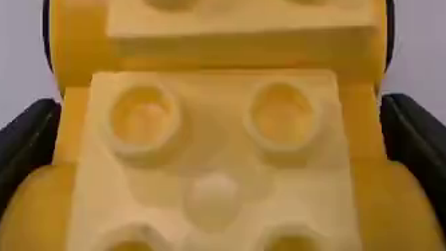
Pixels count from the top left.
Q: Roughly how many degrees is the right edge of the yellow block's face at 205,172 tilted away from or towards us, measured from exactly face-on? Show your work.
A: Normal (right, down, forward): x=-0.09, y=-0.30, z=-0.95
Result: Towards us by 7 deg
